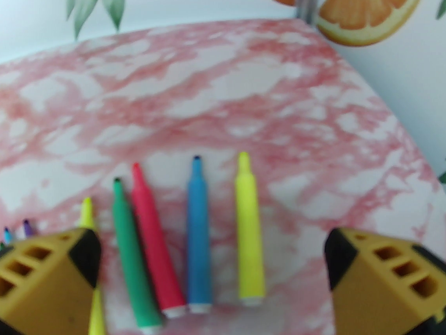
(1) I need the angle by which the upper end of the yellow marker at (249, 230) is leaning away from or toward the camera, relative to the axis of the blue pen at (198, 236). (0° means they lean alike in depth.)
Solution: toward by 1 deg
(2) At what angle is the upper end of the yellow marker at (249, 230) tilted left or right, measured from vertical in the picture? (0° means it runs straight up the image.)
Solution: left by 4 deg
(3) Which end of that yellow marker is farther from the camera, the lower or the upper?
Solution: upper
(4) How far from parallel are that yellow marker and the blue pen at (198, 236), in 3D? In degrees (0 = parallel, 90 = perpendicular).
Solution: 3 deg
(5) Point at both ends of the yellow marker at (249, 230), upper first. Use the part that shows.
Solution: (242, 152) and (253, 305)
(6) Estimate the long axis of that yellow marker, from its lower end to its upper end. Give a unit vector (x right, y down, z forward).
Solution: [-0.03, -0.82, 0.57]
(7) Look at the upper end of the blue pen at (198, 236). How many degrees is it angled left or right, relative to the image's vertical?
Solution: left by 1 deg
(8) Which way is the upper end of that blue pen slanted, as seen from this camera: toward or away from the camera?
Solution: away
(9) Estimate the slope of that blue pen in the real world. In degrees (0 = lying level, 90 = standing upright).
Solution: 1 deg
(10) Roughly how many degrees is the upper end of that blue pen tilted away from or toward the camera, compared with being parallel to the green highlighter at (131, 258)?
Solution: away by 1 deg
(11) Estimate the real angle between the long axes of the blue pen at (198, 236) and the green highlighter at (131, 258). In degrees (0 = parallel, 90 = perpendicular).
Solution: 16 deg
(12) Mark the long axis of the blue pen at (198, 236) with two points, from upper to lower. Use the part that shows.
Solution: (197, 156) and (200, 313)
